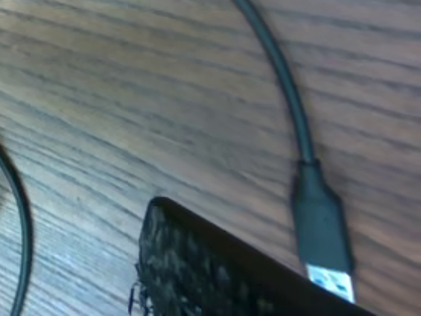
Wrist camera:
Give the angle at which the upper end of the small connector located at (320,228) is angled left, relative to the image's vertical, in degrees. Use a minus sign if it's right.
11
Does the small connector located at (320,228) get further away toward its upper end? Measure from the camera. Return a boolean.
False
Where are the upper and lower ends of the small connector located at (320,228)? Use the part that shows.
(307,162) and (335,299)
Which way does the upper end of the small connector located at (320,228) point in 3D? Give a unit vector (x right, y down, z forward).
x=-0.12, y=-0.95, z=-0.30
